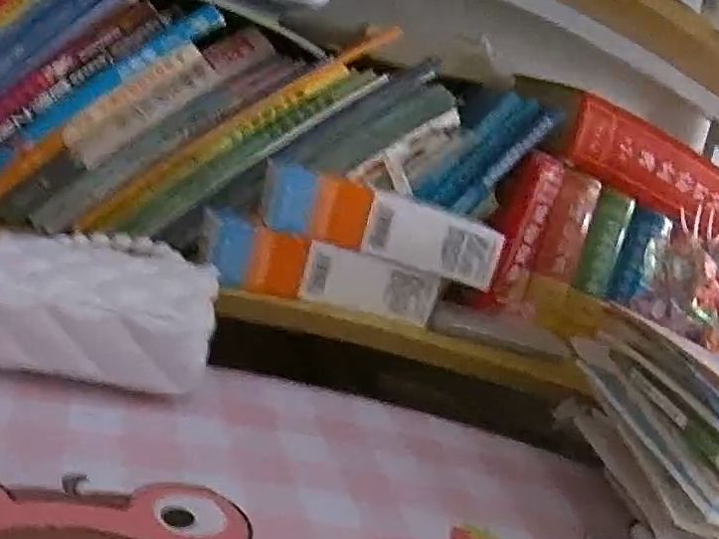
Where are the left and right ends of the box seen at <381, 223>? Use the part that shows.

<262, 189> and <497, 266>

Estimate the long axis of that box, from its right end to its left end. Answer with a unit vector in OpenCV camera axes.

x=-0.92, y=-0.26, z=-0.30

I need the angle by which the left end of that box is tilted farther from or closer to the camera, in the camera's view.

19 degrees closer to the camera

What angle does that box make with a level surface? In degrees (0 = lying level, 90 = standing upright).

2 degrees

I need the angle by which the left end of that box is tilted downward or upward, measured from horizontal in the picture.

18 degrees upward

